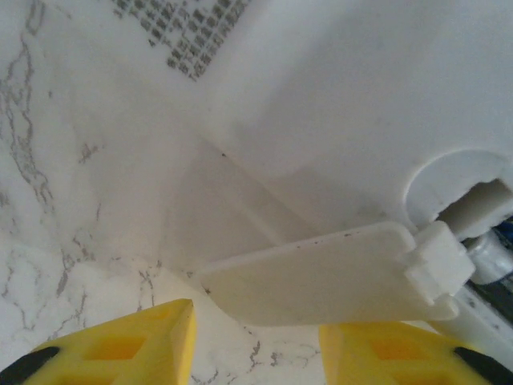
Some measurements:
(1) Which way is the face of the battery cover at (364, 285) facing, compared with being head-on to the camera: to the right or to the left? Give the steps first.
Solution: Normal (right, down, forward): x=-0.33, y=0.55, z=-0.77
Result: left
